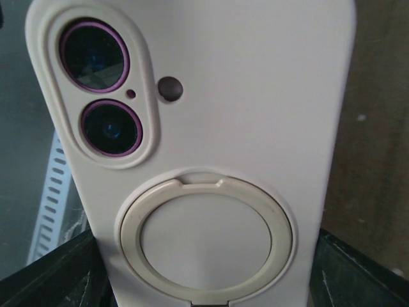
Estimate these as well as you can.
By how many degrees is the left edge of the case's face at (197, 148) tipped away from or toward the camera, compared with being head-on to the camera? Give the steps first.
Normal (right, down, forward): x=-0.02, y=0.37, z=-0.93
Result: 3 degrees away from the camera
